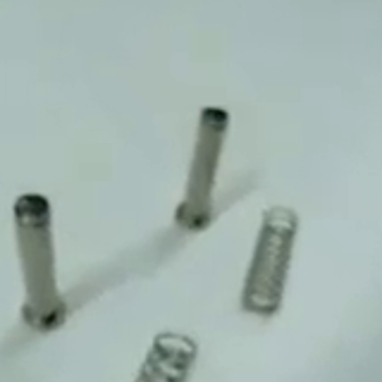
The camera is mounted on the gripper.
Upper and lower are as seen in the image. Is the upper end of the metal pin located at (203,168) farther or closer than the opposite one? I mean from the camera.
closer
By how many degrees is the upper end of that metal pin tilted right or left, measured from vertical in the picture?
right by 11°
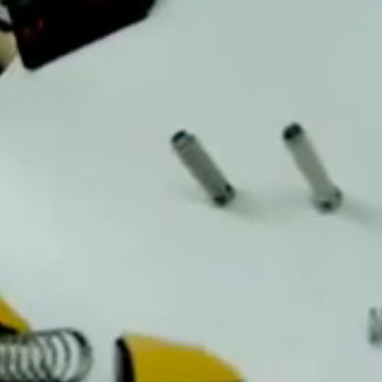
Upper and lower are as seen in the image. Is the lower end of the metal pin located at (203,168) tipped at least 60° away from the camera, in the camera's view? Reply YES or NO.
NO
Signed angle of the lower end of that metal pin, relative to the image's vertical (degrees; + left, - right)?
-39
